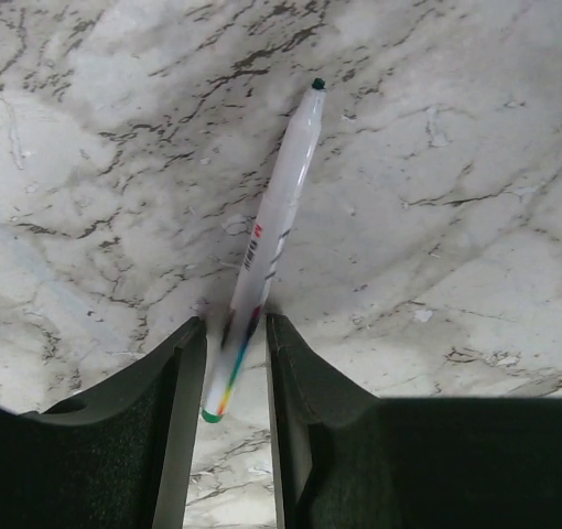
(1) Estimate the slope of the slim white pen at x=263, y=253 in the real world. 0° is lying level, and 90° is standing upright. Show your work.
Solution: Ends: lower x=209, y=421; upper x=319, y=79
Axis, upper to lower (right, down, forward): (-0.28, 0.80, 0.52)
Up: (0.06, 0.59, -0.80)
Result: 2 deg
